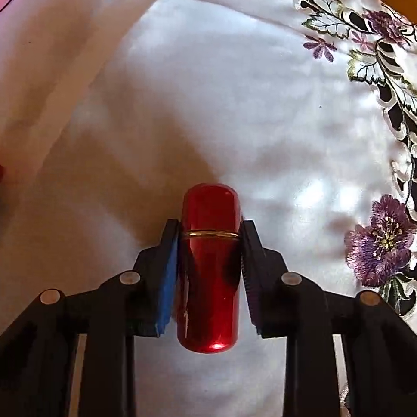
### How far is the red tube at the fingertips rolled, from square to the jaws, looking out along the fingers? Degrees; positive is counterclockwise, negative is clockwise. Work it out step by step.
Ends: upper [215, 184]; lower [203, 353]
Axis, lower to upper (right, down, forward): [0.07, -0.96, 0.27]
Fingers: [0.00, -0.43, 0.90]
Result: -5

